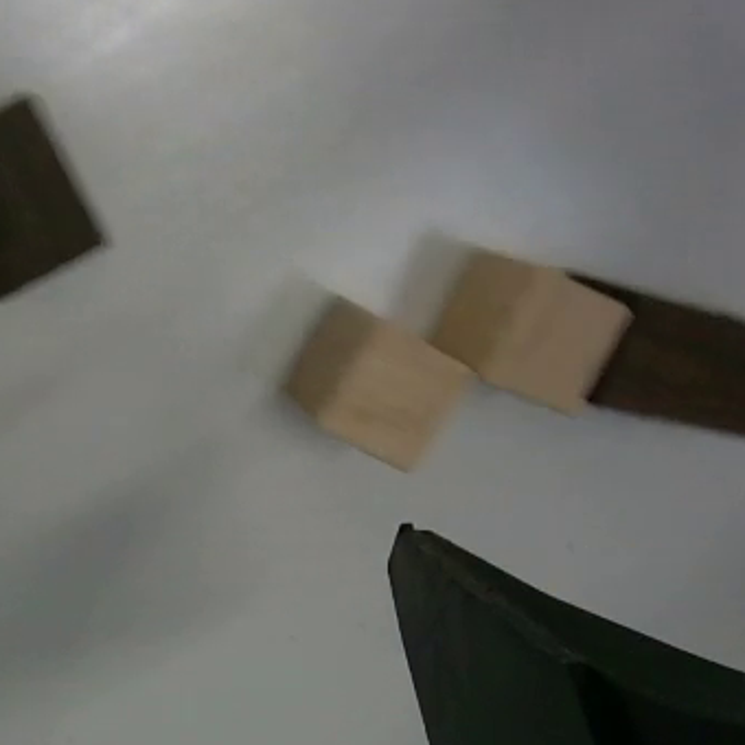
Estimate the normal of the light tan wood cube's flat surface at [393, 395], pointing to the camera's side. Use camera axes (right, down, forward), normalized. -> [0.33, 0.33, -0.89]
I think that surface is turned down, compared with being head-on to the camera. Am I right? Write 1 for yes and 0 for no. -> 1
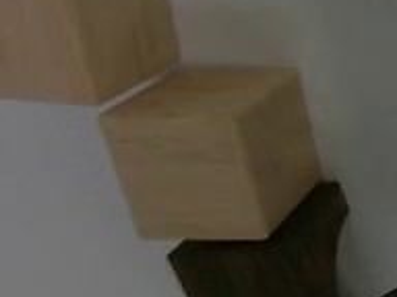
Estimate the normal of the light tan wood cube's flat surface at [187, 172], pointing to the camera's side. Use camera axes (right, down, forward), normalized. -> [-0.45, 0.41, -0.79]
